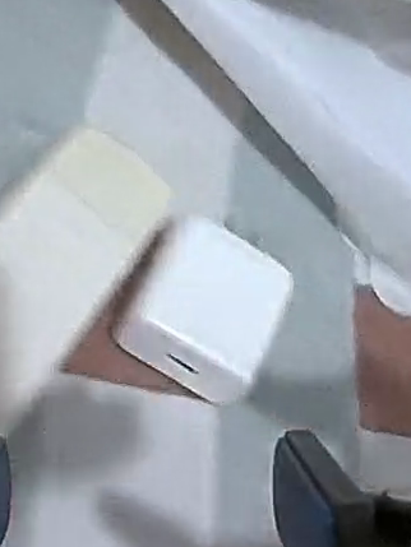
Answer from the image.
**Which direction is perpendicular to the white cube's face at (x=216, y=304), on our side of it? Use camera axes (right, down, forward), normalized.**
(0.41, -0.39, -0.82)

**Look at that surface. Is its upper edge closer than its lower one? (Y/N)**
N

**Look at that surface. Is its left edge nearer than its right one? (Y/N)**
Y

